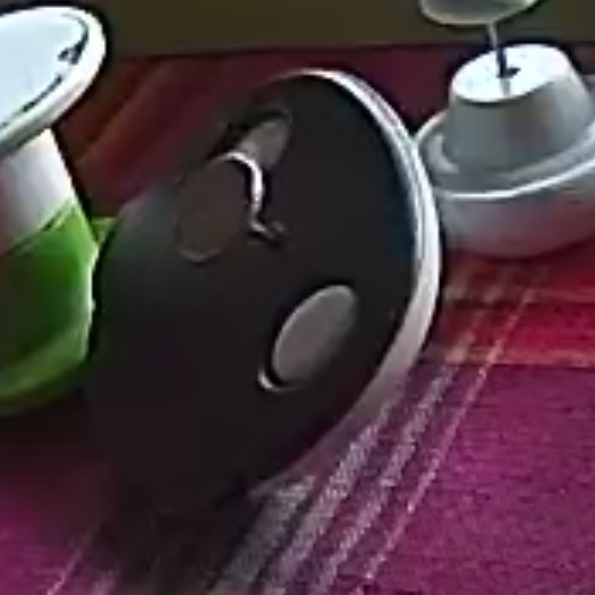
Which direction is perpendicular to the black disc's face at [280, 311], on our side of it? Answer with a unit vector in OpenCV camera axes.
[-0.57, -0.44, -0.69]
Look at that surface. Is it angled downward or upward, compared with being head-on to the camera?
up
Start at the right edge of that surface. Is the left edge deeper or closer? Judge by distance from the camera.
deeper
